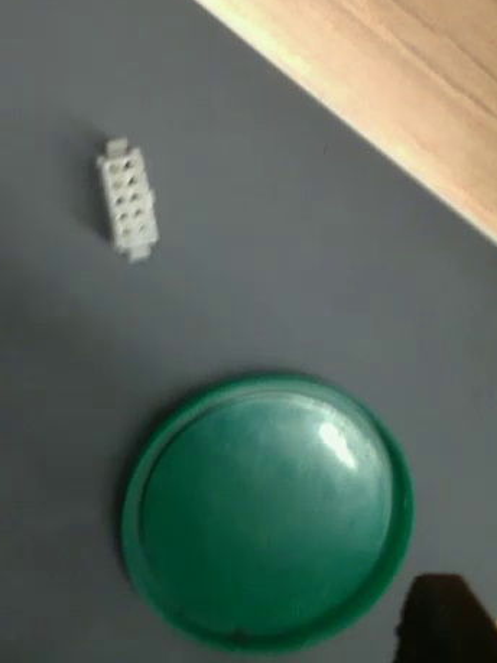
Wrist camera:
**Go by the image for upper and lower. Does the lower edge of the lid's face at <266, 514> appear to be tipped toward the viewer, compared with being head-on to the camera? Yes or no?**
No

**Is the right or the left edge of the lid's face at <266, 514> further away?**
Right

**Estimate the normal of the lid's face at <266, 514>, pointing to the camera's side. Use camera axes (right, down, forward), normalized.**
[0.21, 0.22, -0.95]

